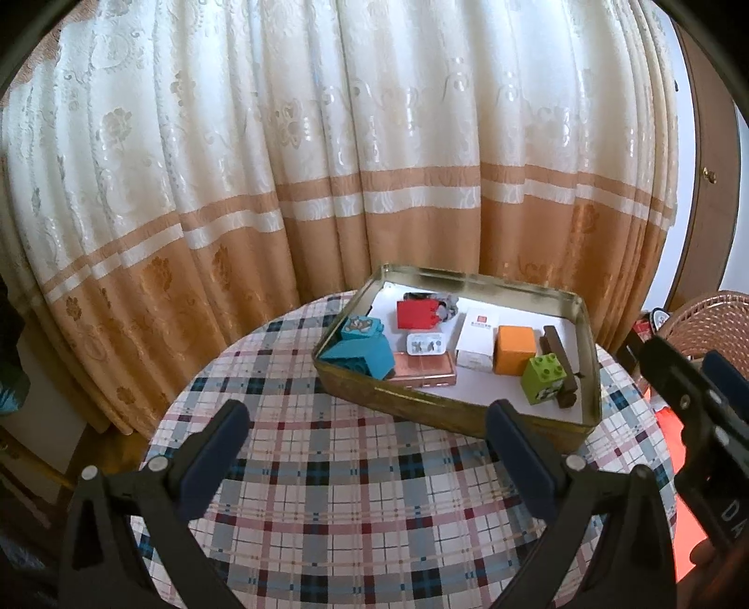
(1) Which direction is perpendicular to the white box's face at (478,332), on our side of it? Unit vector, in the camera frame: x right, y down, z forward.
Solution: (-0.12, -0.80, -0.59)
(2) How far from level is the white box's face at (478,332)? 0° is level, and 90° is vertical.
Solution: 3 degrees
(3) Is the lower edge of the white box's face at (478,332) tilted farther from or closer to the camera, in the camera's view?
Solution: closer to the camera
